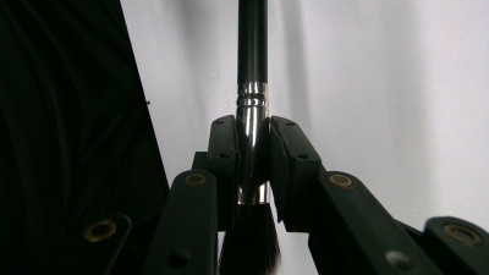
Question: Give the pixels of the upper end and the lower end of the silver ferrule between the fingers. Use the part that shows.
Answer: (253, 82) and (251, 203)

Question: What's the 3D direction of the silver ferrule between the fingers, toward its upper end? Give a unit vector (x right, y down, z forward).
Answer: [0.02, -1.00, 0.01]

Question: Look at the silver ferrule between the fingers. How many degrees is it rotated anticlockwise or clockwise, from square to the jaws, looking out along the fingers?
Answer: clockwise by 1°

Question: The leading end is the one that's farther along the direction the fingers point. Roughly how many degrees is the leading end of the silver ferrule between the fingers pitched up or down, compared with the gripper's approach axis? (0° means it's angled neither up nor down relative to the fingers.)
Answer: up by 70°

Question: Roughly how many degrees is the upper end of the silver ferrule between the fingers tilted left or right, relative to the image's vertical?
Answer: right by 1°

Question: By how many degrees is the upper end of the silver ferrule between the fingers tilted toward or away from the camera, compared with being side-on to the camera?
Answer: 0°

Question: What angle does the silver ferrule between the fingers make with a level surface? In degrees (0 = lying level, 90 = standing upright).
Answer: 12°

